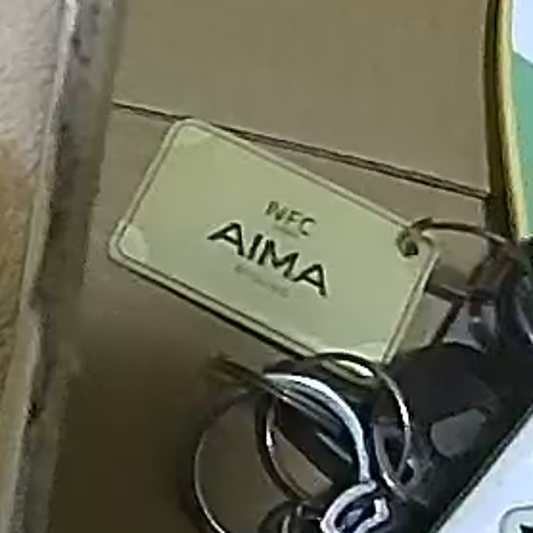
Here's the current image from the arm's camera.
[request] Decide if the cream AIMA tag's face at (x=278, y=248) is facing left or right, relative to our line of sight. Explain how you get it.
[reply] Normal (right, down, forward): [0.19, -0.39, -0.90]
Result: right
